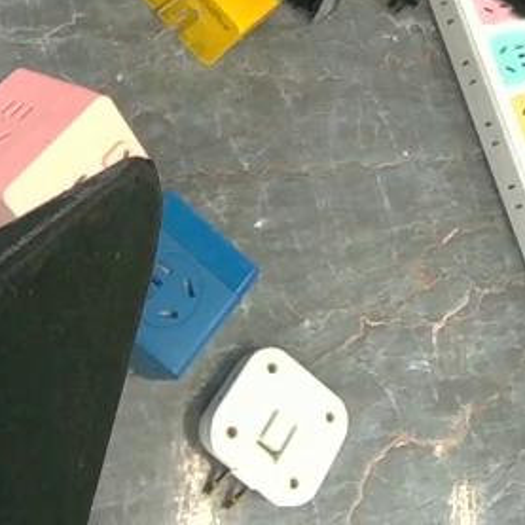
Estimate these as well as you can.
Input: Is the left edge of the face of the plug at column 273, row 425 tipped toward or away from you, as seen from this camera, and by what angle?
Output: 25 deg toward
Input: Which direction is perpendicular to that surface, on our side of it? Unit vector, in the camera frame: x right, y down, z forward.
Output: [0.41, -0.16, -0.90]
